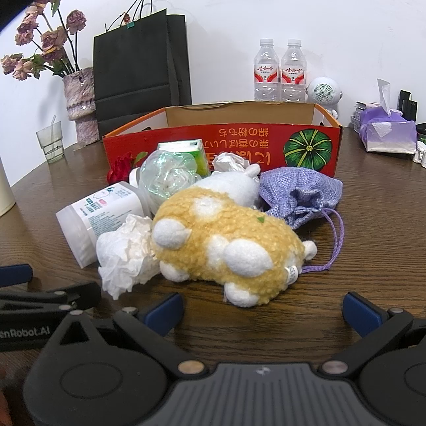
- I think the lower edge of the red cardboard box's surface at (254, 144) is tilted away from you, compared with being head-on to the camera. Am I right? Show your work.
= Normal (right, down, forward): x=-0.22, y=0.58, z=-0.79
Result: yes
